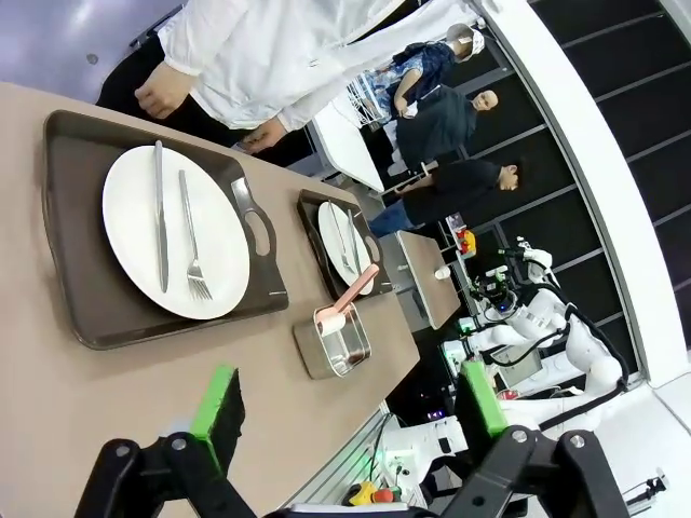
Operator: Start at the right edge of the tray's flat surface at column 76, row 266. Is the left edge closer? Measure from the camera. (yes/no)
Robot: yes
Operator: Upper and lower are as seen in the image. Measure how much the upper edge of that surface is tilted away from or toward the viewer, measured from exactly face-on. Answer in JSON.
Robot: {"direction": "away", "degrees": 24}
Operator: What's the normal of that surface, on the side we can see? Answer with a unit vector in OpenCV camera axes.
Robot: x=0.81, y=-0.39, z=-0.44
